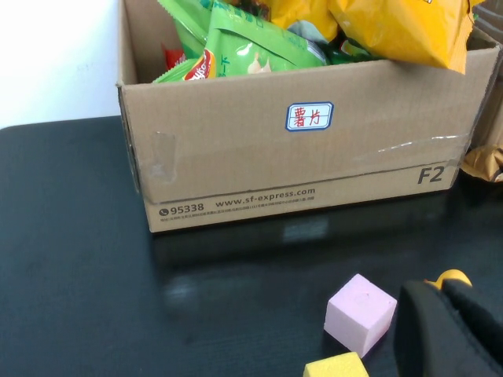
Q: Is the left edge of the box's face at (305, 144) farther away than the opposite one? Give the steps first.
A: Normal (right, down, forward): (0.23, 0.67, -0.71)
Result: no
